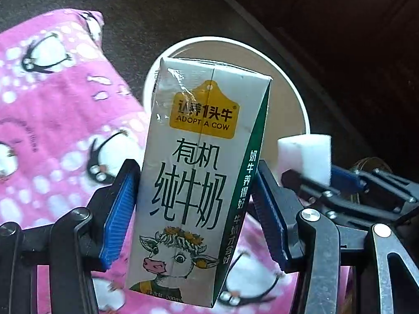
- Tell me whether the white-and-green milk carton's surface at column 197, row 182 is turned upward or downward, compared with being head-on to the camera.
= down
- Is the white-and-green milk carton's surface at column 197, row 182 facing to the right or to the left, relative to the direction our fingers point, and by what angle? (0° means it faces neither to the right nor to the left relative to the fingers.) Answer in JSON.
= {"direction": "left", "degrees": 7}
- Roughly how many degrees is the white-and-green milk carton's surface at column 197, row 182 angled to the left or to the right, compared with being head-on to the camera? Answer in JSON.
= {"direction": "left", "degrees": 6}
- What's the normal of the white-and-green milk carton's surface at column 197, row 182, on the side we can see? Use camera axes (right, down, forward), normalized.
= [-0.05, 0.18, -0.98]
